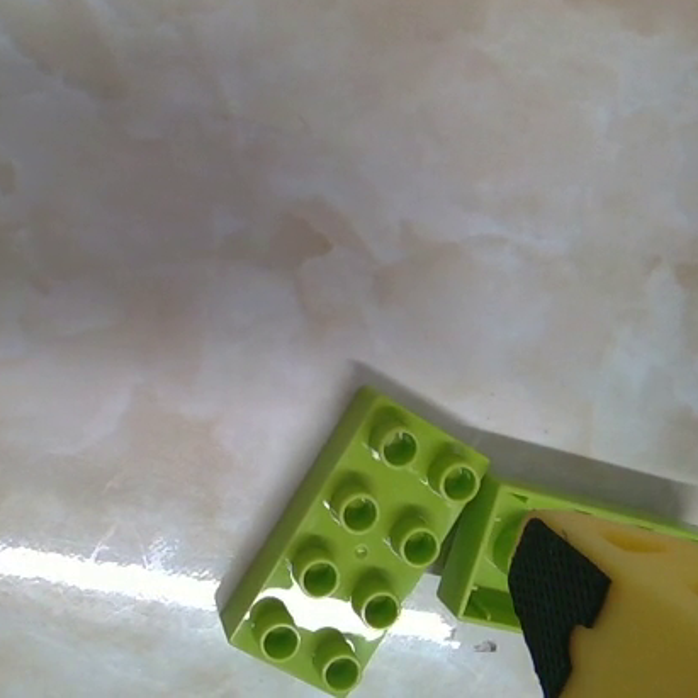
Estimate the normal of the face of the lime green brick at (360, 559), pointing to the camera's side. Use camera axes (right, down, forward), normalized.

(0.32, 0.14, -0.94)

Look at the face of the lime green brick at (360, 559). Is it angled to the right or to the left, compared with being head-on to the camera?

Right.

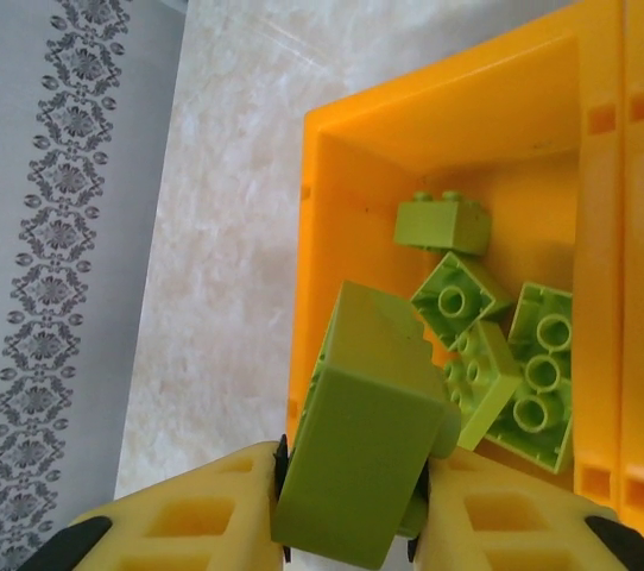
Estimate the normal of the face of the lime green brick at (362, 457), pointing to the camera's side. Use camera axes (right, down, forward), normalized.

(-0.08, 0.18, -0.98)

